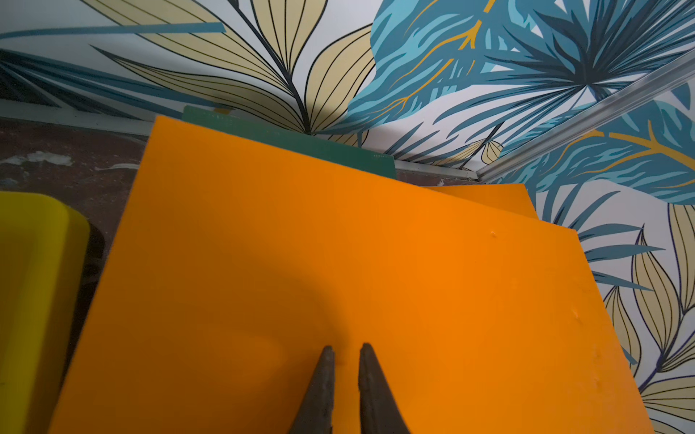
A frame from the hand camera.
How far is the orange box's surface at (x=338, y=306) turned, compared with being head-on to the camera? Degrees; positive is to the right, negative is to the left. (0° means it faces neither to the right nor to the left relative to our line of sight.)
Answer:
24
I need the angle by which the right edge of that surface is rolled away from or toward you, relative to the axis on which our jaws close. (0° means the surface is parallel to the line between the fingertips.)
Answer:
26° away
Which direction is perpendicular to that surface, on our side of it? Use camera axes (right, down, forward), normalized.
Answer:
(0.44, -0.36, -0.82)
